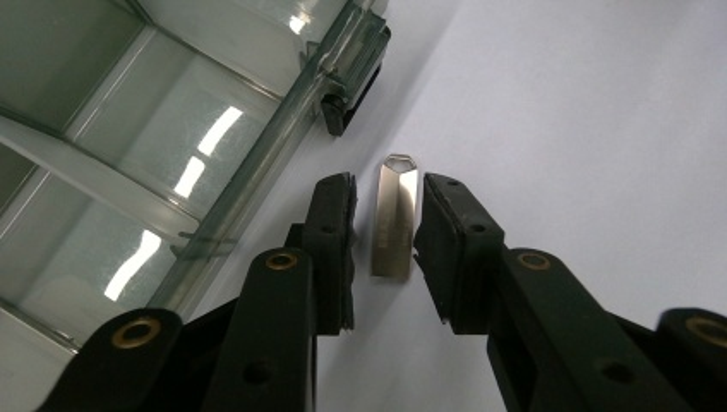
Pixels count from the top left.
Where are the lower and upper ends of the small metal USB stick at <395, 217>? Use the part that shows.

<388, 280> and <401, 154>

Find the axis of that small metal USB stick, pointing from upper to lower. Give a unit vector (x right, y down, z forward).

x=-0.11, y=0.99, z=-0.09

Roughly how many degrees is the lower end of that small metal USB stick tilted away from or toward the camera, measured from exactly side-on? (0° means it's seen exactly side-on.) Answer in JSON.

{"direction": "toward", "degrees": 4}

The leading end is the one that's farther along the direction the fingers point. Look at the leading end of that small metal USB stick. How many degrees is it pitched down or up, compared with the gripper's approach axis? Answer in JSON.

{"direction": "up", "degrees": 66}

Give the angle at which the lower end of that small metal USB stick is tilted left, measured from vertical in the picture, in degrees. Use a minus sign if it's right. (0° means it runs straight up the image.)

6

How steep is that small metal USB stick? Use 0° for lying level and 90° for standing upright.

3 degrees

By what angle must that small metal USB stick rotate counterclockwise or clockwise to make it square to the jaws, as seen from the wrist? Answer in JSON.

{"turn": "counterclockwise", "degrees": 7}

